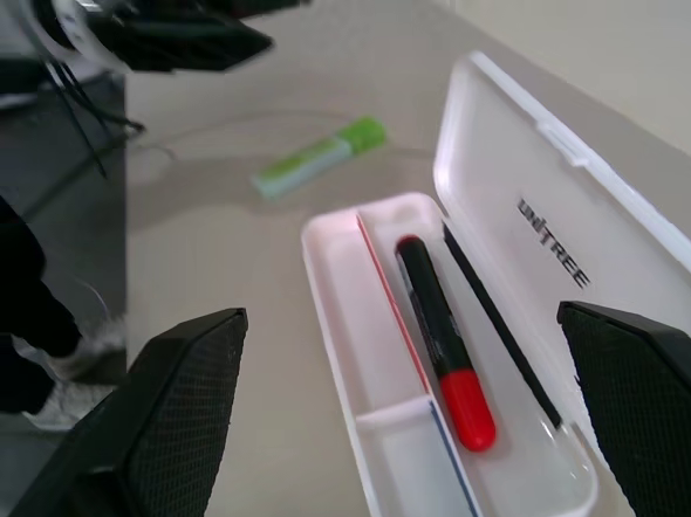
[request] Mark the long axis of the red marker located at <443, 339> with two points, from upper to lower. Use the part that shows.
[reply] <403, 237> and <485, 449>
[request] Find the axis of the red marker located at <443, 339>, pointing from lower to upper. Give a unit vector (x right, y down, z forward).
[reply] x=-0.19, y=-0.73, z=0.66
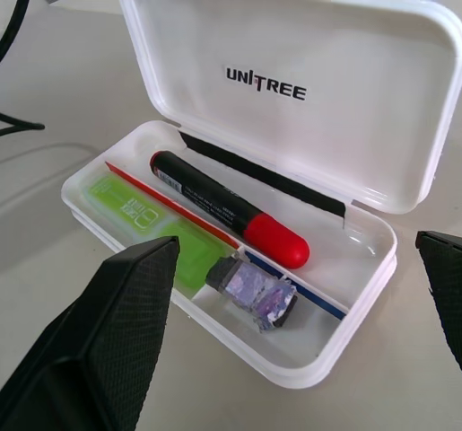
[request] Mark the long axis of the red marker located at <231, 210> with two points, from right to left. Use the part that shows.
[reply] <306, 262> and <152, 156>
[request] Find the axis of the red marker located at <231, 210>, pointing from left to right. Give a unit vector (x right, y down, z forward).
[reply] x=0.68, y=0.48, z=-0.56
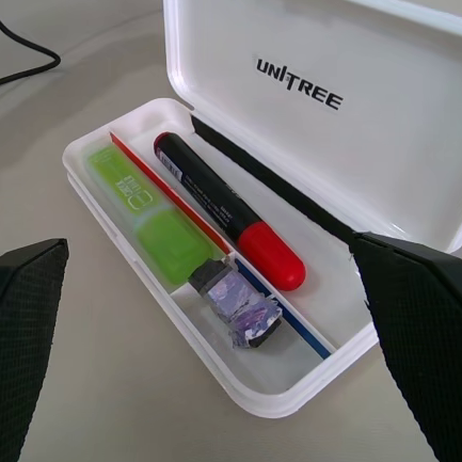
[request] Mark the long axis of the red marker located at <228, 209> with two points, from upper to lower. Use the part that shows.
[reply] <159, 134> and <299, 286>
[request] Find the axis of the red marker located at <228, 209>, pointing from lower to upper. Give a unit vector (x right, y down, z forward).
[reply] x=-0.57, y=-0.65, z=0.51
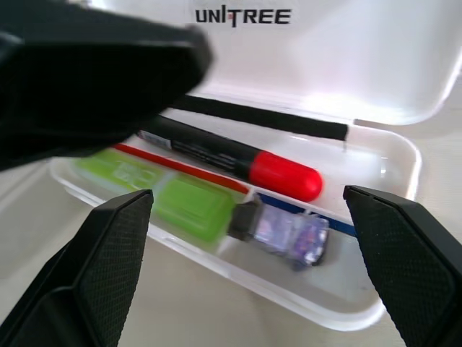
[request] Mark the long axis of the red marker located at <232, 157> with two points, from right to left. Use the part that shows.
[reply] <321, 191> and <142, 122>
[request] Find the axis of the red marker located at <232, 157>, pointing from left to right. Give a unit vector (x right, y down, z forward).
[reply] x=0.82, y=0.34, z=-0.46
